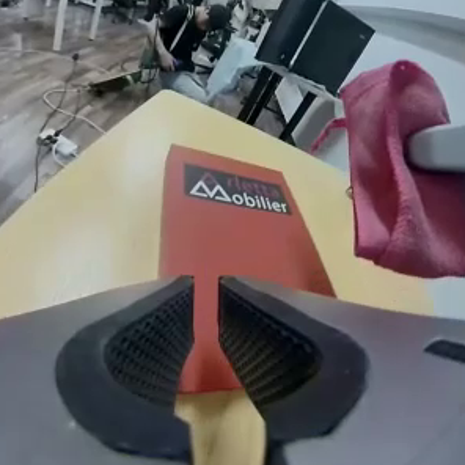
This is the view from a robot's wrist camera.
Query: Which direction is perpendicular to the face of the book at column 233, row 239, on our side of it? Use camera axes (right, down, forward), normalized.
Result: (0.43, -0.54, -0.72)
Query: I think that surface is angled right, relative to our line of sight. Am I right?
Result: Yes
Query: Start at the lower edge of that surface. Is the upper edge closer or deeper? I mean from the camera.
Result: Deeper
